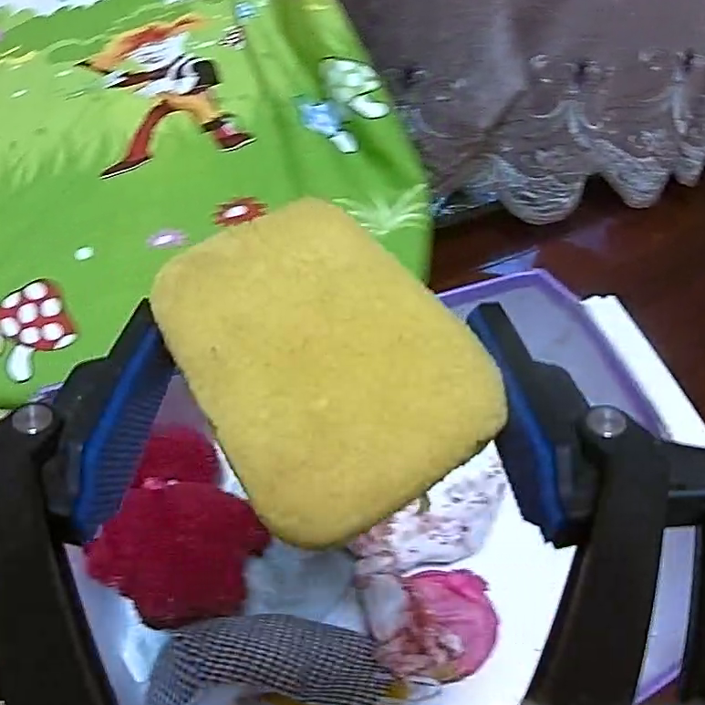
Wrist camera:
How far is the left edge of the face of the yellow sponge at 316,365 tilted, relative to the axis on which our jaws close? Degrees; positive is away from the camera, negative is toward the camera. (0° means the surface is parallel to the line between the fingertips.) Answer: 5
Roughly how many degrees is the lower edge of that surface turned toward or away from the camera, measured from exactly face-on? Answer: 27° toward
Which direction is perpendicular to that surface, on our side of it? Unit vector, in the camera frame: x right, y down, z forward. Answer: [-0.05, -0.47, -0.88]
